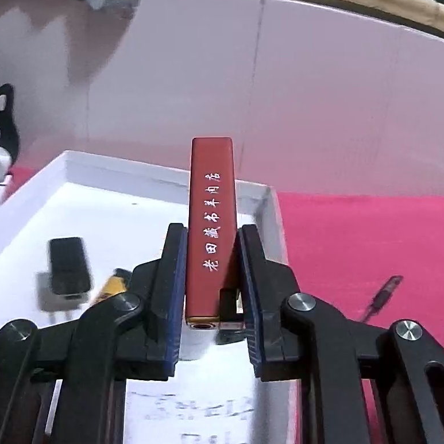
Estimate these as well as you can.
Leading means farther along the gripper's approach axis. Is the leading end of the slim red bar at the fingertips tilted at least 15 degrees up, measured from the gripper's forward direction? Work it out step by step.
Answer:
Ends: upper <213, 136>; lower <210, 328>
Axis, lower to upper (right, down, forward): x=0.00, y=-0.83, z=0.56
Fingers: x=-0.04, y=-0.45, z=0.89
Result: yes
